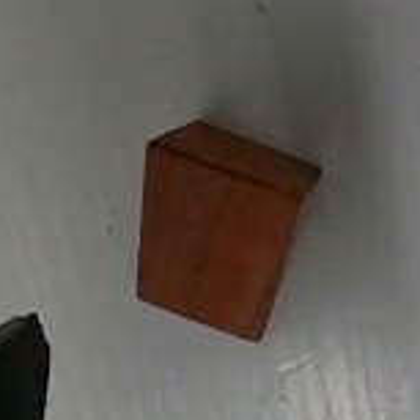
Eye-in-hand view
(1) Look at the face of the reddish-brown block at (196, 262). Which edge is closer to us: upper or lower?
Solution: upper
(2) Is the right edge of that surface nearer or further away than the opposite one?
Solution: nearer
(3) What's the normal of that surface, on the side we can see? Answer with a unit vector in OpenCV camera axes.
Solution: [-0.36, 0.75, -0.55]
